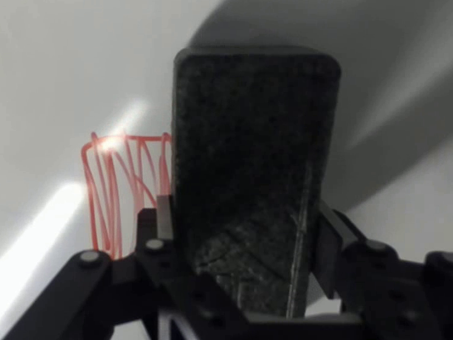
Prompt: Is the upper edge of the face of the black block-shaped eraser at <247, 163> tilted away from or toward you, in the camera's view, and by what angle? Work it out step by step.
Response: Normal (right, down, forward): (0.13, 0.32, -0.94)
Result: Toward by 18°

